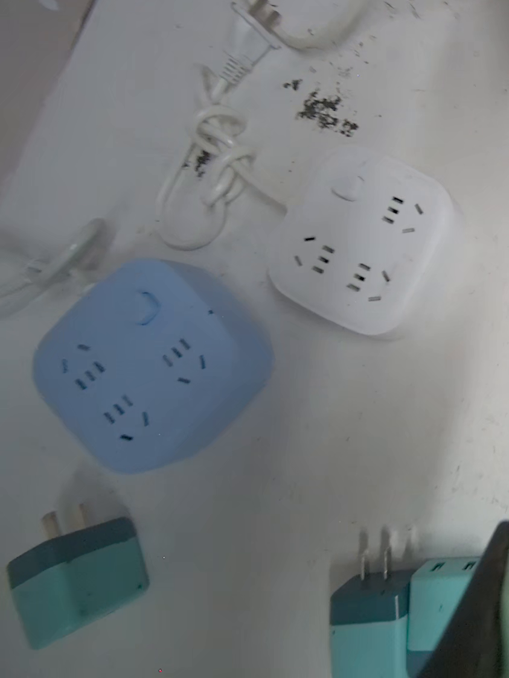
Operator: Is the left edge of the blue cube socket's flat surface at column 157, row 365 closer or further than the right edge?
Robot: Further
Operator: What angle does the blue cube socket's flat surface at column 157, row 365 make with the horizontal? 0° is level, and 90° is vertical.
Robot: 7°
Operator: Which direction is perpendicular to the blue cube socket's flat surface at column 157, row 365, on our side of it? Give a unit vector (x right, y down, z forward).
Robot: x=-0.59, y=-0.03, z=-0.81
